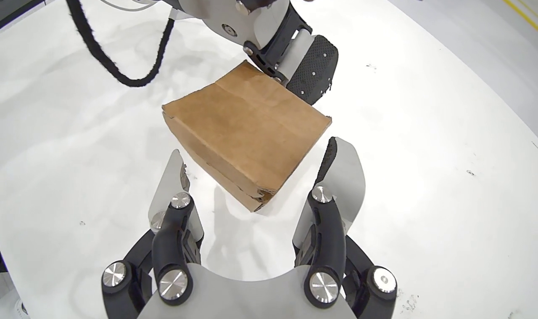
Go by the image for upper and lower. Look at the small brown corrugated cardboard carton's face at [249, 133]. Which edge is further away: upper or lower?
the upper edge
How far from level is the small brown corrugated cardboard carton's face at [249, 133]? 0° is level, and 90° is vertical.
16°
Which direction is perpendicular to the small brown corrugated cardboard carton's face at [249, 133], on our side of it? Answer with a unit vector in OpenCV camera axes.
(0.14, -0.50, -0.86)
